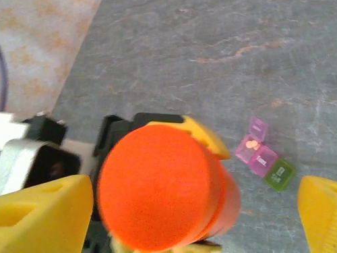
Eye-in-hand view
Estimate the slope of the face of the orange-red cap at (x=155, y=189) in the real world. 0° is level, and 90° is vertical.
19°

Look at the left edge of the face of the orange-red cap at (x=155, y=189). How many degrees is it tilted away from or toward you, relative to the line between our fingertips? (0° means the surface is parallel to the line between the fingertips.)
11° away from me

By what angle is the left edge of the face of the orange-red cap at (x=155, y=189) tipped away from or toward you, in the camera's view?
19° away from me

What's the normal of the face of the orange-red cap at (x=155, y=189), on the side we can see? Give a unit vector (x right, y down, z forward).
x=-0.29, y=-0.30, z=-0.91

